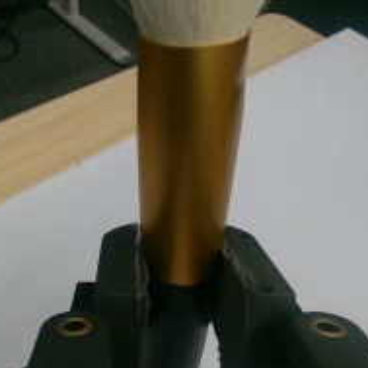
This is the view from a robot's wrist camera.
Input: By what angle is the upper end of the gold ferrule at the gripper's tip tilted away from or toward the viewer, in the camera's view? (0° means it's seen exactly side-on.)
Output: toward the viewer by 25°
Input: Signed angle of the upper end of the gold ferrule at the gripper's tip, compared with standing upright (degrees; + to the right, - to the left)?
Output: -10
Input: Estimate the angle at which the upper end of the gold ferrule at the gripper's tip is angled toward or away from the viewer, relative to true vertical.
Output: away from the viewer by 21°
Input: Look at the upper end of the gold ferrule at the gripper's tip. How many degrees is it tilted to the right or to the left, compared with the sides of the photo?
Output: to the right by 6°
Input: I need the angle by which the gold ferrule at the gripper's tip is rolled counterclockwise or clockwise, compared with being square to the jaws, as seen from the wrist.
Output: clockwise by 2°
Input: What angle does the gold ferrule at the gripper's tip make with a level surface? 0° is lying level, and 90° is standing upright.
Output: 68°
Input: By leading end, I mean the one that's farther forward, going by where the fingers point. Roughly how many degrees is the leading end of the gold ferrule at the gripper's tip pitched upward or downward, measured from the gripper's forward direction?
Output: downward by 75°
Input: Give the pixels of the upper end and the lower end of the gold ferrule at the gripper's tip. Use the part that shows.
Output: (201,35) and (174,283)
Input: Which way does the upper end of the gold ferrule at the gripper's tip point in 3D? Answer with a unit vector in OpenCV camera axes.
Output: (0.09, -0.90, -0.43)
